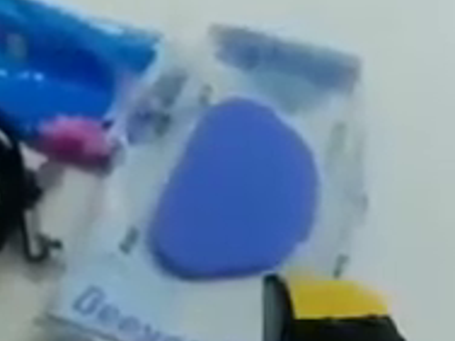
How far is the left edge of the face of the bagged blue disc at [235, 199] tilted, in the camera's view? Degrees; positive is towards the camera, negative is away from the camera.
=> 14
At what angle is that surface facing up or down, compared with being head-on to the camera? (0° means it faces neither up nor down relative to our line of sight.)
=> up by 34 degrees
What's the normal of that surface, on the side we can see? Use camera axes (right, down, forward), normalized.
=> (0.19, -0.60, -0.78)
